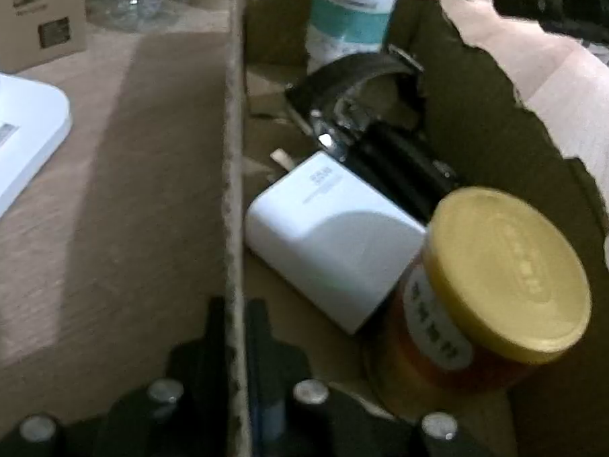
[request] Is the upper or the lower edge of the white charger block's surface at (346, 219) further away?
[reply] the upper edge
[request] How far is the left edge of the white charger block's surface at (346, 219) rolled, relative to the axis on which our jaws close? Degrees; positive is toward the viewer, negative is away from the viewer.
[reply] 3
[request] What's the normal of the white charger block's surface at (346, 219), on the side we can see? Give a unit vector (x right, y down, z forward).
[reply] (0.21, -0.56, -0.80)
